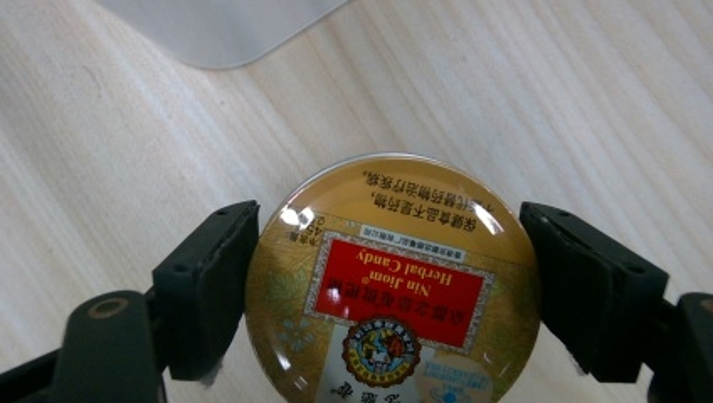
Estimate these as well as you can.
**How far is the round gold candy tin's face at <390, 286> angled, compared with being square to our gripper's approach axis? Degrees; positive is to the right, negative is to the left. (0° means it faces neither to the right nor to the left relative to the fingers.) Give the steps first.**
Normal (right, down, forward): x=0.01, y=0.05, z=-1.00
Fingers: x=-0.01, y=-0.31, z=0.95
Result: 0

